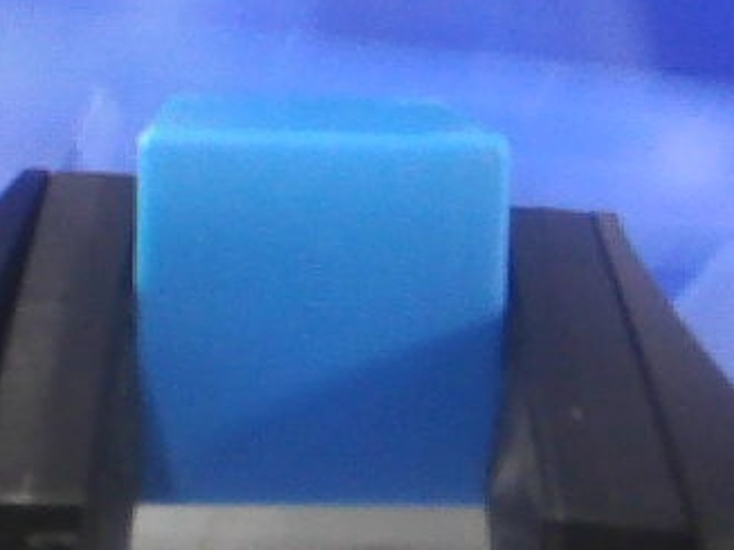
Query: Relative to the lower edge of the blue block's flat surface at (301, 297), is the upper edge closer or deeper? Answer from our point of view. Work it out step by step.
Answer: Normal (right, down, forward): x=0.08, y=0.38, z=-0.92
Result: Closer
